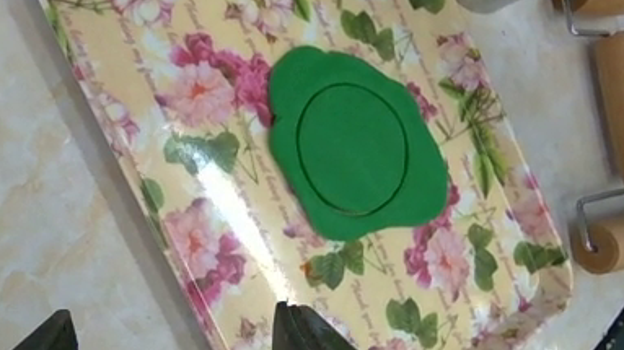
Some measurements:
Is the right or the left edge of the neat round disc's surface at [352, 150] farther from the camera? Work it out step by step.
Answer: Normal (right, down, forward): [0.55, -0.15, -0.82]
Result: The right edge
